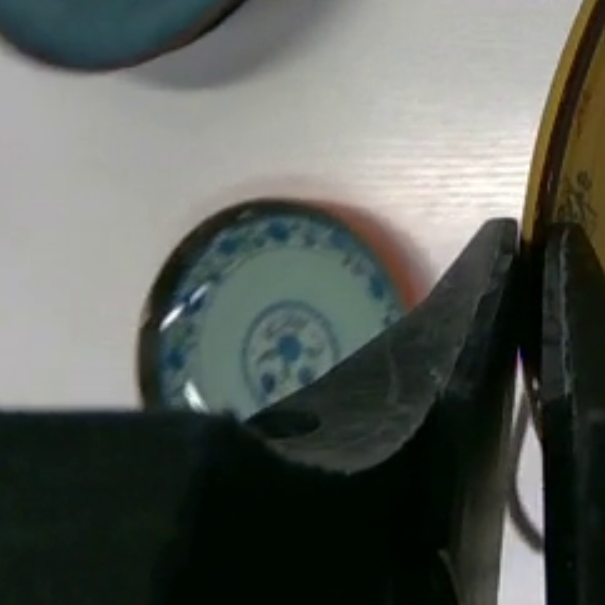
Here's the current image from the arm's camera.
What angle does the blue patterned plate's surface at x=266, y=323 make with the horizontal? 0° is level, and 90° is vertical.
2 deg
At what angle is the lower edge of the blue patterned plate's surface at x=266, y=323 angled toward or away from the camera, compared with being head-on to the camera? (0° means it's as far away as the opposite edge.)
7 deg away from the camera
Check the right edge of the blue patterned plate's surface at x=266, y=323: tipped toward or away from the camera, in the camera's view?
toward the camera
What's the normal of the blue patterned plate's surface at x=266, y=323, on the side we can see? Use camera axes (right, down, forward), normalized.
[-0.54, 0.09, -0.84]
